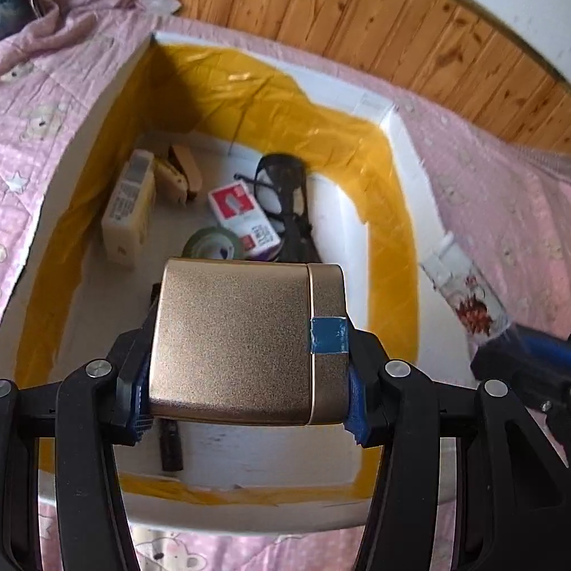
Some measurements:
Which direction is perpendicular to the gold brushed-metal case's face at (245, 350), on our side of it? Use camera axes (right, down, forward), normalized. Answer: [0.15, -0.37, -0.92]
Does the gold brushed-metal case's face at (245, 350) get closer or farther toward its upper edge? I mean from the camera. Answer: farther
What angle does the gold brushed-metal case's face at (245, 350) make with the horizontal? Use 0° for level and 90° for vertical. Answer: 13°
